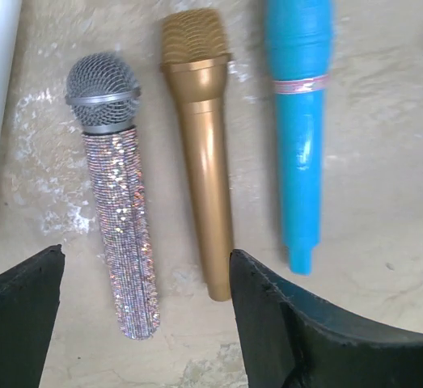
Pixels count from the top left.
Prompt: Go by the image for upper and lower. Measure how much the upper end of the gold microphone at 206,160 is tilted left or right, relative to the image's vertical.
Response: Left by 6°.

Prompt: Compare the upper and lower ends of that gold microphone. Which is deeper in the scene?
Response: The lower end.

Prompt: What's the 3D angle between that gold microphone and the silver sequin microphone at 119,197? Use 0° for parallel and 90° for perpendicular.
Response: 5°.

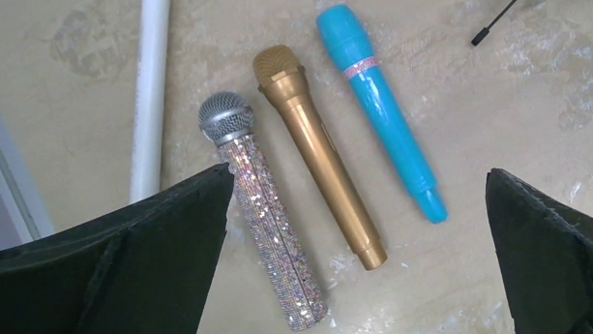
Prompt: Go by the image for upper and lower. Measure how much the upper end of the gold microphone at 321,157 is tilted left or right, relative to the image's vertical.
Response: Left by 27°.

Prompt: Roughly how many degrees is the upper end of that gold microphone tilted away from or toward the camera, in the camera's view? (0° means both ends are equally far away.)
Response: Toward the camera by 3°.

